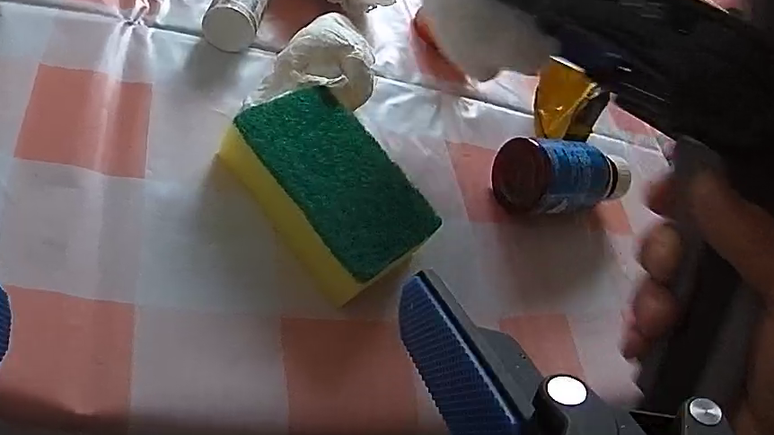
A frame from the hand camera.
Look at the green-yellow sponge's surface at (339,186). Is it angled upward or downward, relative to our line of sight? up
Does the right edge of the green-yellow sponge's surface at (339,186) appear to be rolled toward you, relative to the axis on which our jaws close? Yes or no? no
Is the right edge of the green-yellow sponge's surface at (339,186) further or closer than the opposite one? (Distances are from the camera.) further
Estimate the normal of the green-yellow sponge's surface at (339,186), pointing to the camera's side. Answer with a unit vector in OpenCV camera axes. [0.47, -0.50, -0.72]
